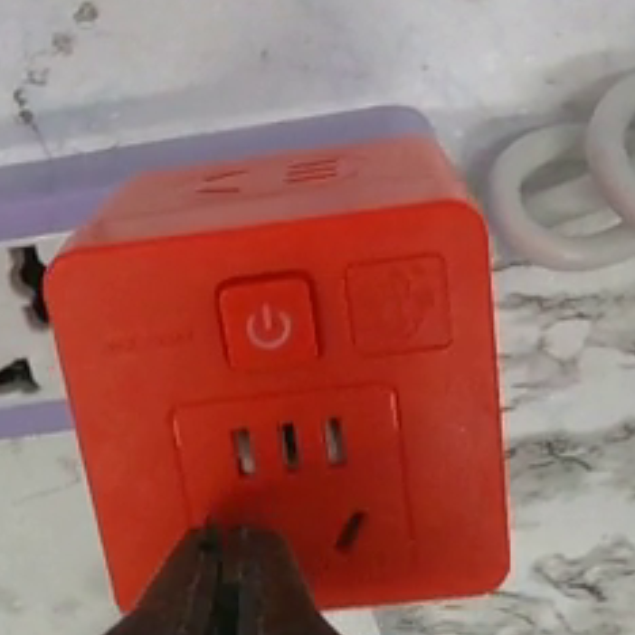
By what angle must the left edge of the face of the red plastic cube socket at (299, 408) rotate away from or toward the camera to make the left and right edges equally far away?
Turn it 2° toward the camera.
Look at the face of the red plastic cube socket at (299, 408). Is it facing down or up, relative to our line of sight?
Down.
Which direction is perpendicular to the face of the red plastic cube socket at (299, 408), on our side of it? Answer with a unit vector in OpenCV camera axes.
(-0.02, 0.27, -0.96)
